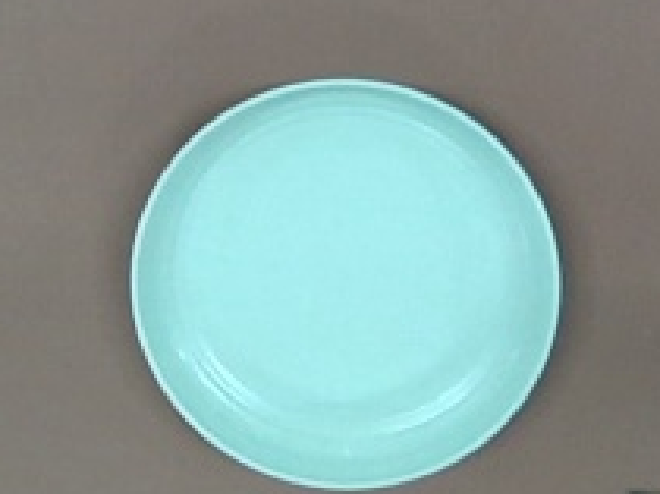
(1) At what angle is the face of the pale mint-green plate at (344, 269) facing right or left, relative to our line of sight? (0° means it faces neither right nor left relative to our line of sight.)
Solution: 2 degrees left
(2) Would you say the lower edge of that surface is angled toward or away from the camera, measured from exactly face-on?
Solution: away
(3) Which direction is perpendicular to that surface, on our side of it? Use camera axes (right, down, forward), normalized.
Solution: [-0.05, 0.30, -0.95]
